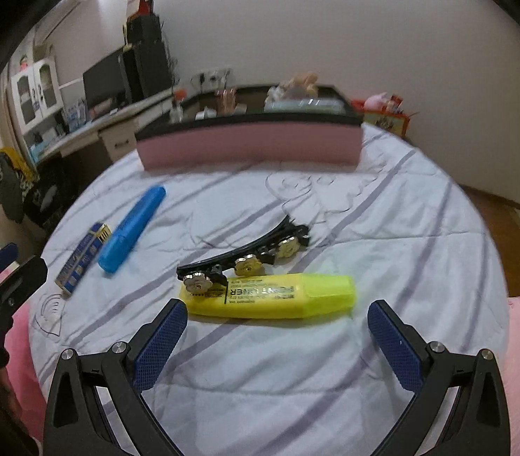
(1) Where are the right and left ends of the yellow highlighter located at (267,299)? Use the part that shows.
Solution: (354,290) and (179,301)
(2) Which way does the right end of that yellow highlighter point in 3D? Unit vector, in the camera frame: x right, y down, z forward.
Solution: x=0.99, y=-0.09, z=-0.12
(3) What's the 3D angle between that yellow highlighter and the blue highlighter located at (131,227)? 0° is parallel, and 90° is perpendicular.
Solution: 81°
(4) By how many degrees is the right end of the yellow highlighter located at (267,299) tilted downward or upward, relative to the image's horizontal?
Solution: 4° up
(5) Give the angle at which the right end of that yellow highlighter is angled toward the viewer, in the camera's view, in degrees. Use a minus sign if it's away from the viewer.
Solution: 8
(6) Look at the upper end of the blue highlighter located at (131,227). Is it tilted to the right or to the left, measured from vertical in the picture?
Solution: right
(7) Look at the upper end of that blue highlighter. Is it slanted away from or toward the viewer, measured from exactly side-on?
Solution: away
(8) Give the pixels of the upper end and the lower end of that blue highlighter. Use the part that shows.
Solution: (162,186) and (104,270)
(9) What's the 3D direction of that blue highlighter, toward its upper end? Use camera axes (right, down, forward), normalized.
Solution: x=0.18, y=-0.70, z=0.69
